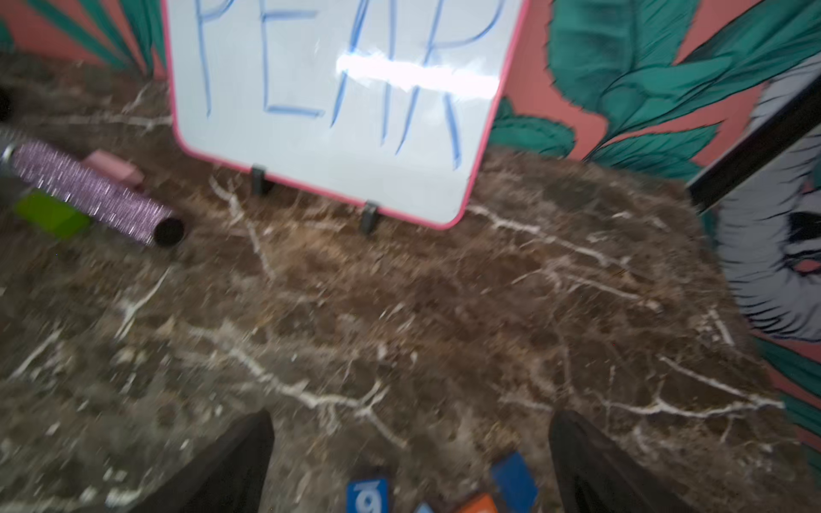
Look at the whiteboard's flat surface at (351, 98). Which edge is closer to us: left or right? Right
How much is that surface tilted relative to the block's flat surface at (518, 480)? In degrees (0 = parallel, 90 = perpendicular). 65 degrees
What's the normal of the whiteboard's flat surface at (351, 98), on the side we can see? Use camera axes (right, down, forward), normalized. [-0.13, 0.37, -0.92]
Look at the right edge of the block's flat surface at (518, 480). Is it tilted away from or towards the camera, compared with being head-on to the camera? Away
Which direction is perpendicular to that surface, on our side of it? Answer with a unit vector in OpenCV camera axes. [0.25, -0.62, -0.74]
